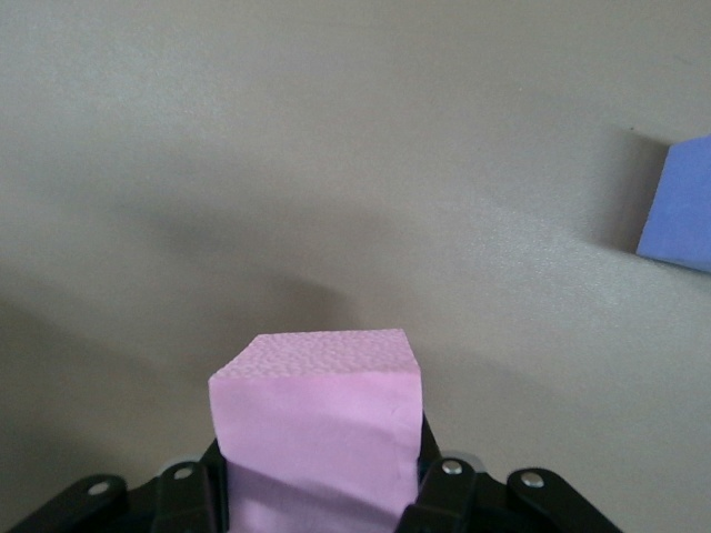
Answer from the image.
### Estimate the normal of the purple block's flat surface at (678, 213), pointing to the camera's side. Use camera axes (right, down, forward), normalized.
(-0.96, -0.25, 0.07)

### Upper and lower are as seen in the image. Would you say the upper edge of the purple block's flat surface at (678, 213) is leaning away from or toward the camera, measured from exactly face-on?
away

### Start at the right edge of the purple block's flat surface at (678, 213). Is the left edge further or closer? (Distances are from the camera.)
further

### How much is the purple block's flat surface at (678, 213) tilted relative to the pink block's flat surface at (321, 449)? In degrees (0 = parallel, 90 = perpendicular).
87 deg

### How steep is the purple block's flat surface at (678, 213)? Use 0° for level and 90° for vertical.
90 deg

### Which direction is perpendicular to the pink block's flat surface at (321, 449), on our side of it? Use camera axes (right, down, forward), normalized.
(-0.04, 0.11, -0.99)

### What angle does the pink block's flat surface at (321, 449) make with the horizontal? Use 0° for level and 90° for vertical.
3 deg

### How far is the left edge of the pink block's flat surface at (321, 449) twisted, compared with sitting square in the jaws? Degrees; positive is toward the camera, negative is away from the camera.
-2

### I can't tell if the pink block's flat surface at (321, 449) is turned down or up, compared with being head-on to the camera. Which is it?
down

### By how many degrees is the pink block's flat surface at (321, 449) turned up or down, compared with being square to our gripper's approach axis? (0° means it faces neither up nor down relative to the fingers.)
0 deg

